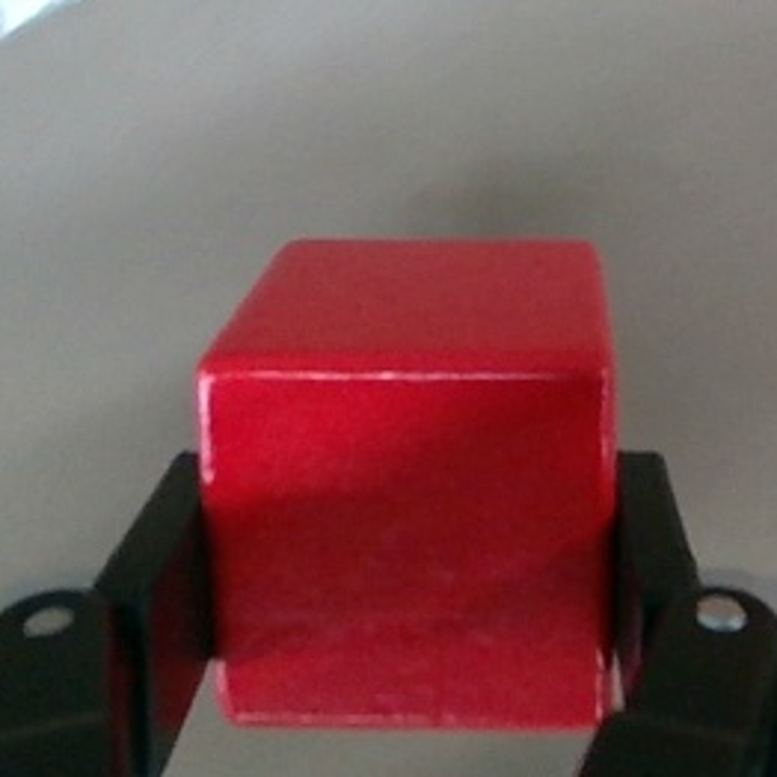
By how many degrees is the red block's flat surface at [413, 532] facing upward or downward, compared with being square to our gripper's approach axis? Down by 3 degrees
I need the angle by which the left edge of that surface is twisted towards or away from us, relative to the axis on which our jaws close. Away by 3 degrees
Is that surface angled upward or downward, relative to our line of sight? Down
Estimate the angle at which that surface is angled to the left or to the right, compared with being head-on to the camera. Left by 7 degrees
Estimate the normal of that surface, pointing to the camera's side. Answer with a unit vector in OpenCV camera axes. (-0.13, 0.39, -0.91)
